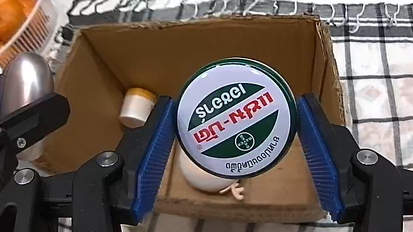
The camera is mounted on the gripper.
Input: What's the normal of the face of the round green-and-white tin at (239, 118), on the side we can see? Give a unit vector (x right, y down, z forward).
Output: (-0.21, 0.14, -0.97)
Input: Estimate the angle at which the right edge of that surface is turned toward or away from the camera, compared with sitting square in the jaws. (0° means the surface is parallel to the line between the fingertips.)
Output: Toward the camera by 7°.
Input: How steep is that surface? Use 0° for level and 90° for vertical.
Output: 32°.
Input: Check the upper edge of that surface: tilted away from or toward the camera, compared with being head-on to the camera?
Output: Toward the camera.
